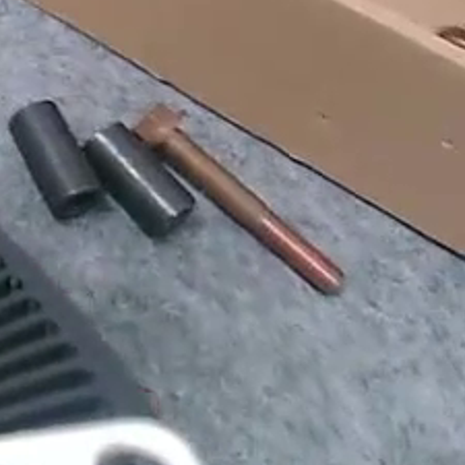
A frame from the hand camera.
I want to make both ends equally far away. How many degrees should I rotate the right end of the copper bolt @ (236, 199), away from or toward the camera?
turn it 6° toward the camera
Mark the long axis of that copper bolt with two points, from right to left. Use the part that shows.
(339, 290) and (142, 117)
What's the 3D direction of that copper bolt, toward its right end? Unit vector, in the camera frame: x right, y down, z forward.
x=0.73, y=0.68, z=0.12
